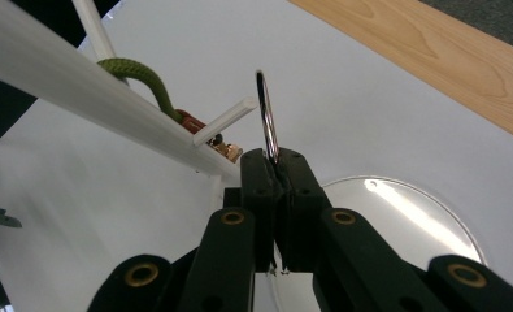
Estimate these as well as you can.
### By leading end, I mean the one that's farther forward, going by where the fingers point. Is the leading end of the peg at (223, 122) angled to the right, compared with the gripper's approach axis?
No

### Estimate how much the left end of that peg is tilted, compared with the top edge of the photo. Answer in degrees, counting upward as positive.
-35

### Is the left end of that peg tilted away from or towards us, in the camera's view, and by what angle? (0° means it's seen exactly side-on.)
43 degrees away

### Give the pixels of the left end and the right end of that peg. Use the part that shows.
(193, 143) and (254, 100)

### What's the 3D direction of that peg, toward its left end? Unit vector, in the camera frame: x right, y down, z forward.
(-0.68, 0.35, 0.65)

